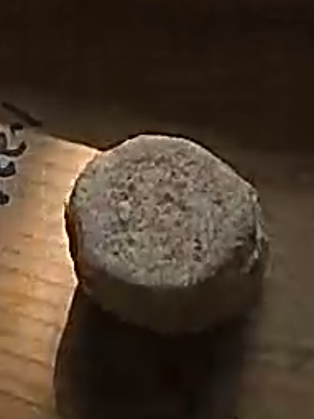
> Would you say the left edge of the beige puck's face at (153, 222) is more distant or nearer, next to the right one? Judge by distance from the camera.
More distant
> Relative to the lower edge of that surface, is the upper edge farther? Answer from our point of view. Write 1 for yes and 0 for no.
1
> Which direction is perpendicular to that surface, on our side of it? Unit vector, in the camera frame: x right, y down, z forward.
x=-0.15, y=-0.30, z=-0.94
